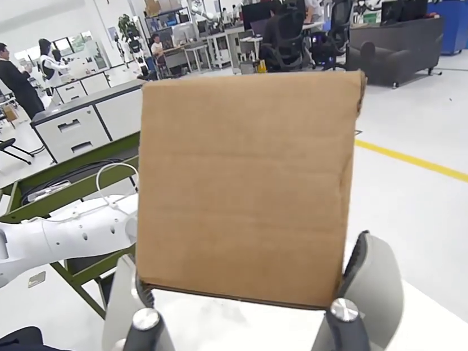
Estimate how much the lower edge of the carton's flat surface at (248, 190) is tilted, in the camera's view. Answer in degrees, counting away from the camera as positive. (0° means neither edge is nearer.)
-7
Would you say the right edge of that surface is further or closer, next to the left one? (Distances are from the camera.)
Closer.
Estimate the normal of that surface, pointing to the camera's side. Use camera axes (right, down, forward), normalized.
(-0.23, -0.17, -0.96)
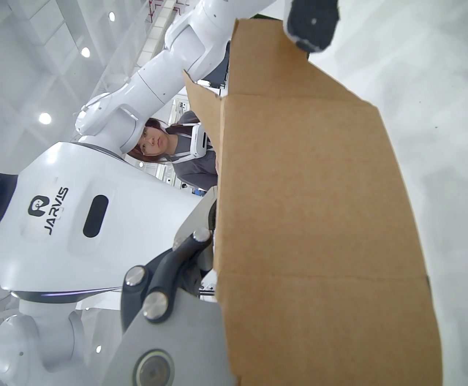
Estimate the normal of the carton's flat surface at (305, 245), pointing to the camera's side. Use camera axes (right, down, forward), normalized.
(-0.01, -0.36, -0.93)
